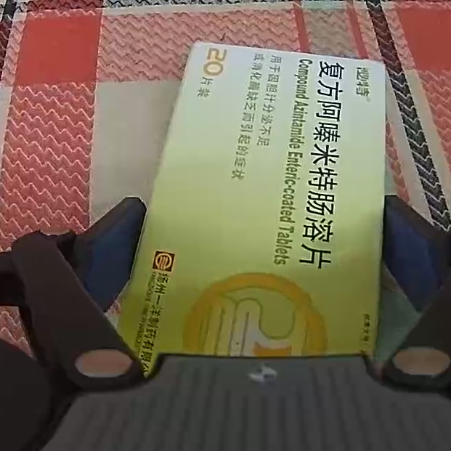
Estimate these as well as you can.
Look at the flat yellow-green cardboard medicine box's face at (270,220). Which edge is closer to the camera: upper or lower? lower
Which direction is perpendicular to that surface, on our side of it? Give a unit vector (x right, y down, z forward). x=-0.01, y=-0.35, z=-0.94
